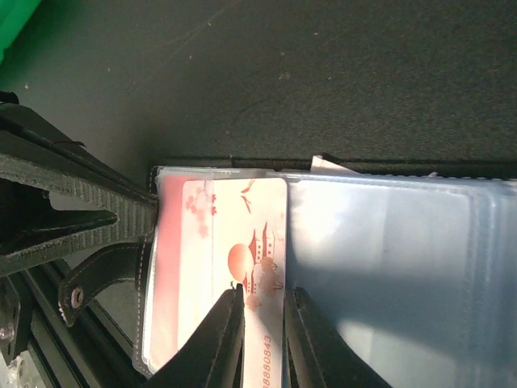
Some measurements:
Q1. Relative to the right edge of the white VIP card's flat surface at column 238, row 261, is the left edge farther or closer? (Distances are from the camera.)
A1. farther

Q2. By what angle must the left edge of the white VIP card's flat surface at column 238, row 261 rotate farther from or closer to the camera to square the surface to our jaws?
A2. turn it 40° closer to the camera

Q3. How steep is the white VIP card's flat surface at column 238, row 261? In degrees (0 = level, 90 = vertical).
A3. 3°

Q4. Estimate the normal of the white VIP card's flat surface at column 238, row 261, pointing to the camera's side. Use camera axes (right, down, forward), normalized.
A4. (-0.65, -0.05, -0.76)

